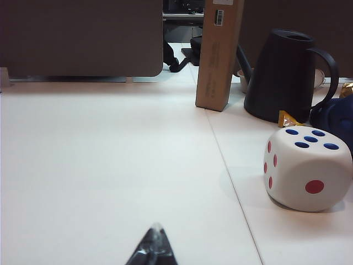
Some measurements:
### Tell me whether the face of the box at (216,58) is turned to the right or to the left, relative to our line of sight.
to the left

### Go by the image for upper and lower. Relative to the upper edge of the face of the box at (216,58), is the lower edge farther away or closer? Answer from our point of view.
farther away

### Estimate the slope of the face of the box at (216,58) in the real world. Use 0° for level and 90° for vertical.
88°

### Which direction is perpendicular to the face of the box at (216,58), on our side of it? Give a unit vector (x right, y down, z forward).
[-0.40, 0.40, -0.82]

